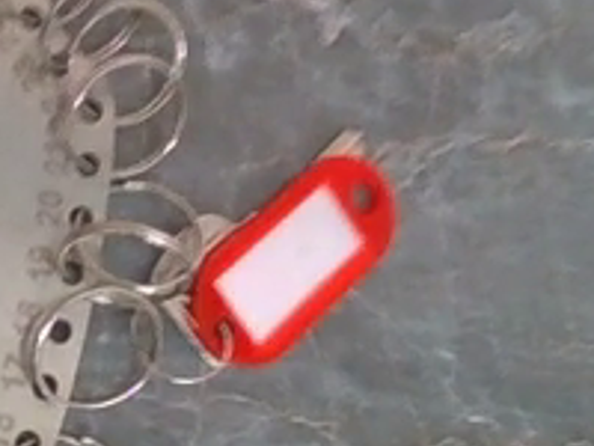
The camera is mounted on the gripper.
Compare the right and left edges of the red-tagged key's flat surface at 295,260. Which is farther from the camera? The right edge
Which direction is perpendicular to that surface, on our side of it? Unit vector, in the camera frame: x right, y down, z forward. (0.50, -0.16, -0.85)
